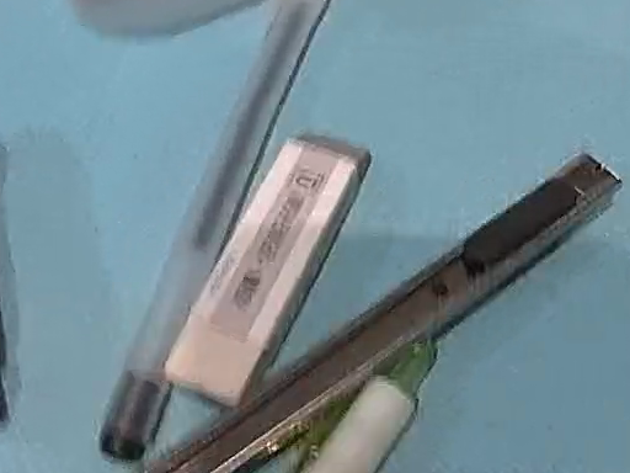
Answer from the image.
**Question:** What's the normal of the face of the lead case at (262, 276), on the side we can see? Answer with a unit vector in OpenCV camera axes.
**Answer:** [0.00, -0.51, -0.86]

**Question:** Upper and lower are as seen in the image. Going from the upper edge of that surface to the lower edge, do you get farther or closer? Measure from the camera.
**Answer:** Closer.

